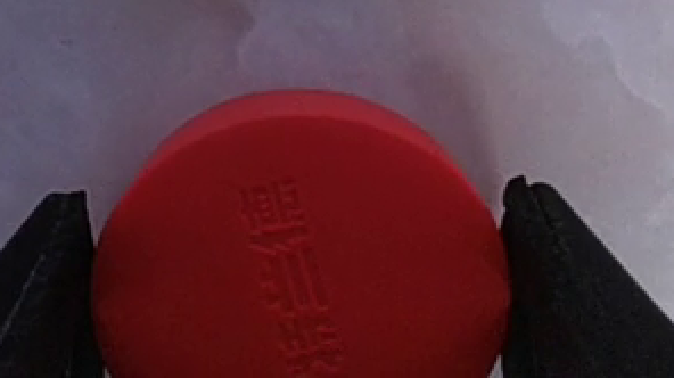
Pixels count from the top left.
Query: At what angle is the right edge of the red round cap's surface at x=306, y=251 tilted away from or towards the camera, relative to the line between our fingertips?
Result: away by 2 degrees
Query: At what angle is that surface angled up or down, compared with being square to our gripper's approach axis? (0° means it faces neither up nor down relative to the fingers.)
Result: up by 40 degrees
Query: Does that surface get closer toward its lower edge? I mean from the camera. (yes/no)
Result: no
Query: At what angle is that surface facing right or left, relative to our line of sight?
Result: right by 3 degrees
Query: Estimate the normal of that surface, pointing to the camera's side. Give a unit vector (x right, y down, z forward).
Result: x=0.09, y=0.19, z=-0.98
